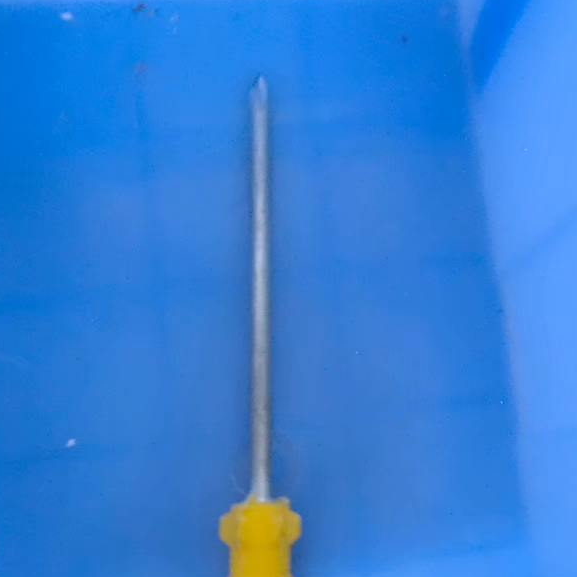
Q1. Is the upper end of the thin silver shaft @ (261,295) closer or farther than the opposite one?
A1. Farther.

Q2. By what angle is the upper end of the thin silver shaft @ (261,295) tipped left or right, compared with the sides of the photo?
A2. 0 degrees.

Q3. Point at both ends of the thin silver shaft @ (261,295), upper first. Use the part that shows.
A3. (260,77) and (261,501)

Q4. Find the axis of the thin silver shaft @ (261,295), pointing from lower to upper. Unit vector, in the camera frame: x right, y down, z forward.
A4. [0.00, -0.98, 0.20]

